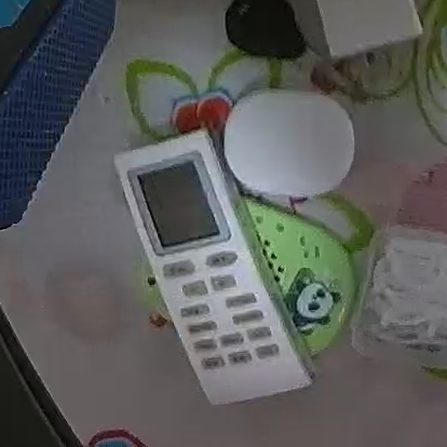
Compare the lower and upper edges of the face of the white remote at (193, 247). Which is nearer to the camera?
the upper edge
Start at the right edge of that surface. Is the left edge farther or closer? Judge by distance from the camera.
farther
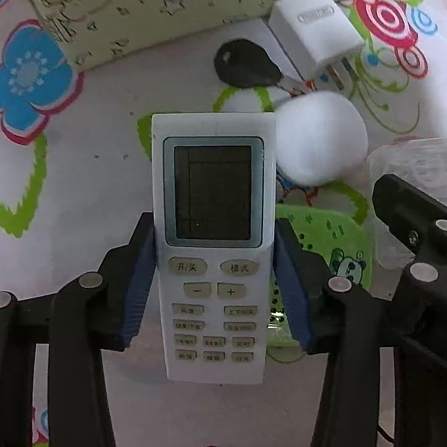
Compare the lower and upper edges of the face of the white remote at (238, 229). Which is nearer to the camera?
the upper edge
